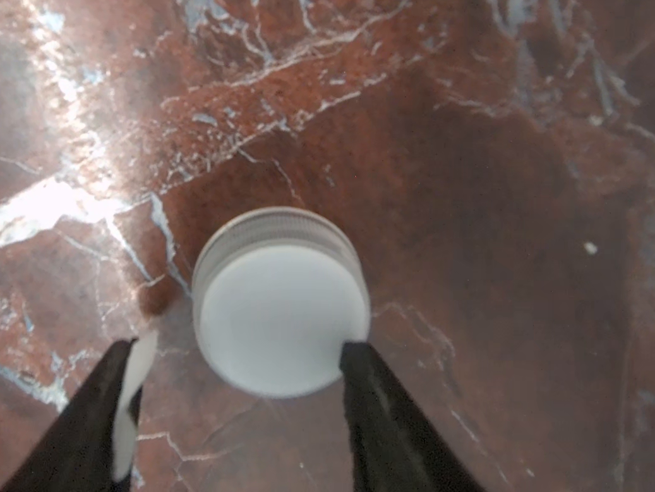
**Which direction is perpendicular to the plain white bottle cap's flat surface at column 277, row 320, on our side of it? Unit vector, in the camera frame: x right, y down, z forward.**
[0.16, 0.47, -0.87]

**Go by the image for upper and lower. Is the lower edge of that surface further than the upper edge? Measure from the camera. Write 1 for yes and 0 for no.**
1

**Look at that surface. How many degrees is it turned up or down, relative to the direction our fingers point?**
14 degrees up

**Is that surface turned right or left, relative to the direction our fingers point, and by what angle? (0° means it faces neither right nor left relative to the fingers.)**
1 degree left

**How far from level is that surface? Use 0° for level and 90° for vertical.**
5 degrees

